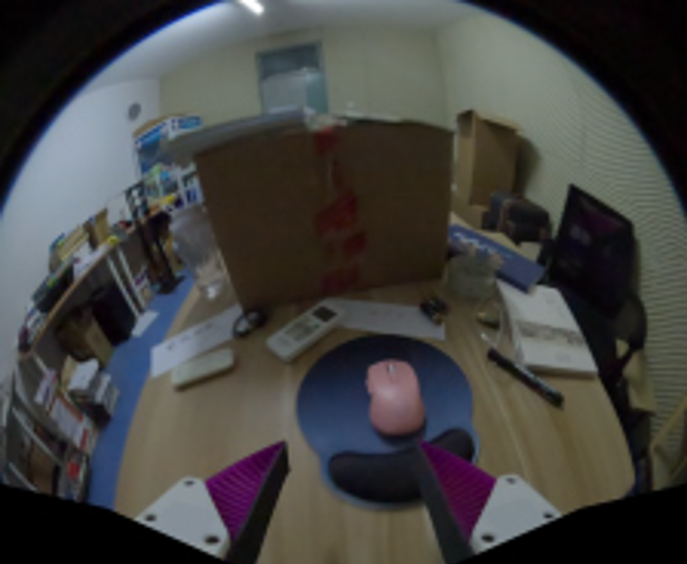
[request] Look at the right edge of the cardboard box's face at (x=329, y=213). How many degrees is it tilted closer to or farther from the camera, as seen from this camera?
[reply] Farther from the camera by 10 degrees.
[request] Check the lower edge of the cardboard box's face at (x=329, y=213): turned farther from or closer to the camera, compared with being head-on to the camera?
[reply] Farther from the camera.
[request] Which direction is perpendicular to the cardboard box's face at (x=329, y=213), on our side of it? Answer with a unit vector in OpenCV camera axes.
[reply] x=0.21, y=0.51, z=-0.83
